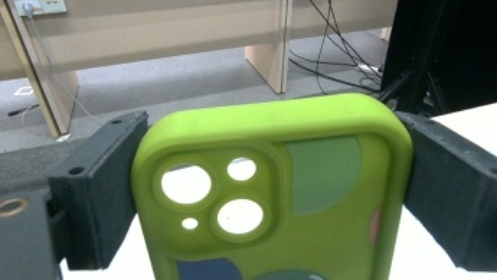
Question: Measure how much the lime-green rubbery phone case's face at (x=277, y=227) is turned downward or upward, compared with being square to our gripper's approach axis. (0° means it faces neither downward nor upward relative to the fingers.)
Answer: 1° downward

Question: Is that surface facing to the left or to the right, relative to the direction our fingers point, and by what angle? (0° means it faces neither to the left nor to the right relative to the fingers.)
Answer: 3° to the right

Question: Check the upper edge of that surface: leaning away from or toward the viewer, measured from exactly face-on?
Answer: toward the viewer

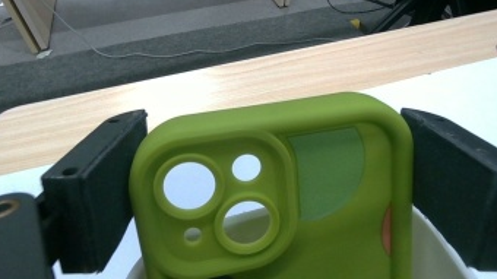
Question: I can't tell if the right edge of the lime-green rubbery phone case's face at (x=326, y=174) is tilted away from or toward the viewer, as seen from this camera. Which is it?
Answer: away from the viewer

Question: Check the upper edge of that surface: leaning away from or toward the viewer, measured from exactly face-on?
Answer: toward the viewer

